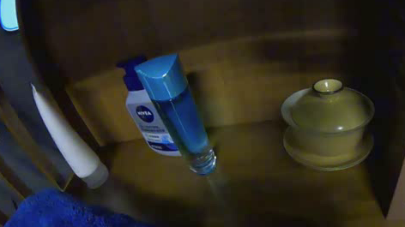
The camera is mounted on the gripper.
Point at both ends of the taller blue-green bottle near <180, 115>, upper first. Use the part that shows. <156, 57> and <209, 173>
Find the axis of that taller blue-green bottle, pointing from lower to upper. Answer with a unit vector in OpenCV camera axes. x=-0.28, y=-0.77, z=-0.57
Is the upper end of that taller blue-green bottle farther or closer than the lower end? closer
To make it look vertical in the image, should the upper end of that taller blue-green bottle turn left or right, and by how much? turn it 24 deg right
